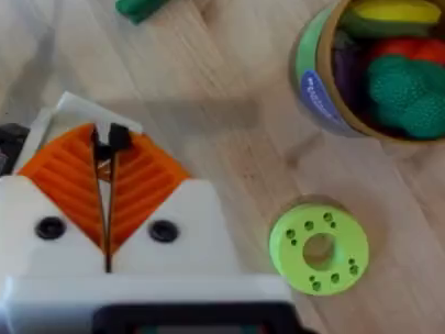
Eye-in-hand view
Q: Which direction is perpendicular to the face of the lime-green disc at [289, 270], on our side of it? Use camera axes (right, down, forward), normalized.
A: x=0.22, y=0.08, z=-0.97
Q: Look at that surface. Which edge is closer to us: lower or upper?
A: the upper edge
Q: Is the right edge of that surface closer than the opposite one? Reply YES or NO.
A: NO
